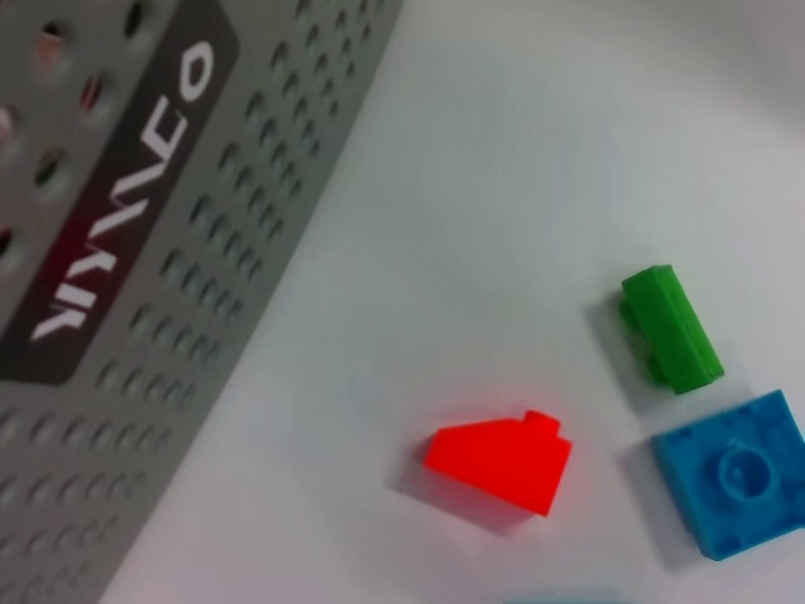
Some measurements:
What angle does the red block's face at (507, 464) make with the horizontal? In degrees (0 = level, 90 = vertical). 1 degree
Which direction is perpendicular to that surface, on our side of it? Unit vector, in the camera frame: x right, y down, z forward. [0.00, -0.20, -0.98]
